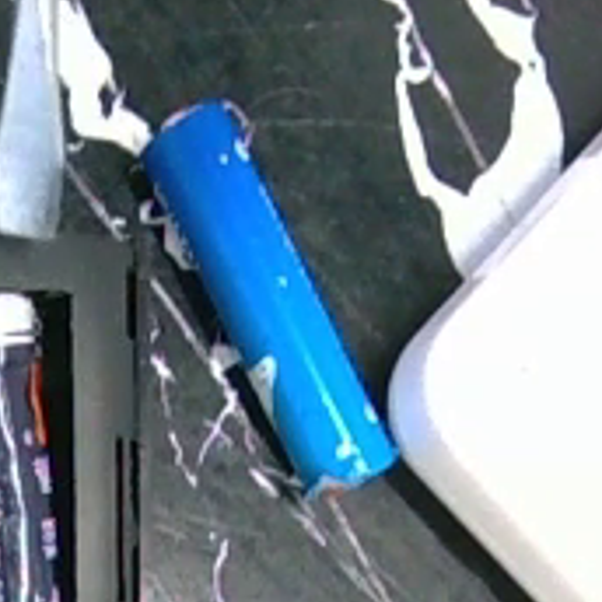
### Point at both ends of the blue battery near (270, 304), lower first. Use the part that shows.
(360, 483) and (175, 115)

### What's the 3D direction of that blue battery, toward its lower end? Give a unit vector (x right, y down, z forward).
[0.48, 0.87, -0.11]

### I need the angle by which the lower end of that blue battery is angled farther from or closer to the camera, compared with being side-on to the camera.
7 deg closer.

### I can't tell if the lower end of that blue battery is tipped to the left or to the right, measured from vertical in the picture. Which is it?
Right.

